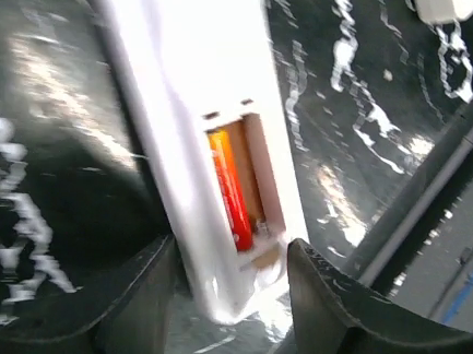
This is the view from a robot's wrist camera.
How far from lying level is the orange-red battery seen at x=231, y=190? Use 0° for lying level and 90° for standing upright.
1 degree
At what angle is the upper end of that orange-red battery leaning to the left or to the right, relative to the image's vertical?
14 degrees to the left
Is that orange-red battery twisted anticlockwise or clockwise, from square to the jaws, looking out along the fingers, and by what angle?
15 degrees anticlockwise
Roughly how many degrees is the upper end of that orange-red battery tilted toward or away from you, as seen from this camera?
23 degrees toward me
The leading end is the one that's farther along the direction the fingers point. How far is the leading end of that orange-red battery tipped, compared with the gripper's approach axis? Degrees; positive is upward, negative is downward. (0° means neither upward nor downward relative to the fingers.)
64
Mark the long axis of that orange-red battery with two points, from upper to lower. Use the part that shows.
x=216, y=130 and x=247, y=250
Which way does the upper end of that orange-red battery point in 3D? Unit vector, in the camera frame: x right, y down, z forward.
x=-0.23, y=-0.91, z=-0.35
